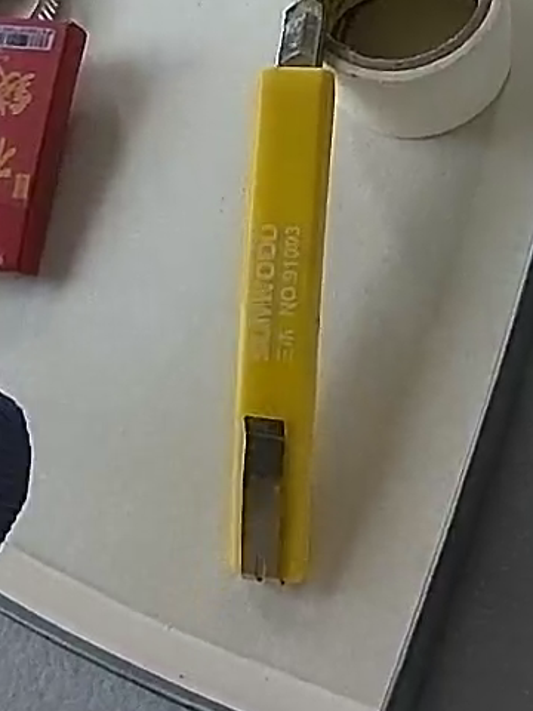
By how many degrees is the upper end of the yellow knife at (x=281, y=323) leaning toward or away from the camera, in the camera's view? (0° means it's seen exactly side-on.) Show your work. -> Ends: upper (x=302, y=61); lower (x=266, y=584)
Axis, lower to upper (right, down, forward): (0.07, -0.99, -0.10)
Result: 4 degrees toward the camera.
